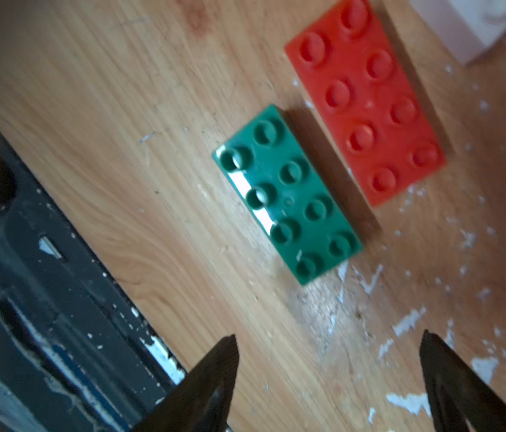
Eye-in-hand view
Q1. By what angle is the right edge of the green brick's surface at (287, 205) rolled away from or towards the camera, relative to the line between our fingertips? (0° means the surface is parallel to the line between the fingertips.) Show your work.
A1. Normal (right, down, forward): [-0.37, 0.20, -0.91]
Line between the fingertips: [0.95, 0.01, -0.31]
Result: Towards by 4 degrees.

